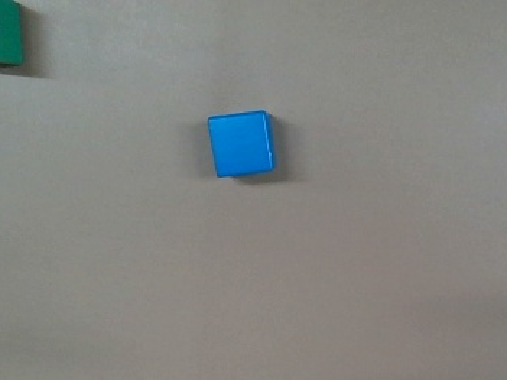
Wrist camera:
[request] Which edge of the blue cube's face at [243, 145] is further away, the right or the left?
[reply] the left edge
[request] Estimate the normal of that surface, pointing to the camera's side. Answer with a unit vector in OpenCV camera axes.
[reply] [-0.15, 0.08, -0.99]
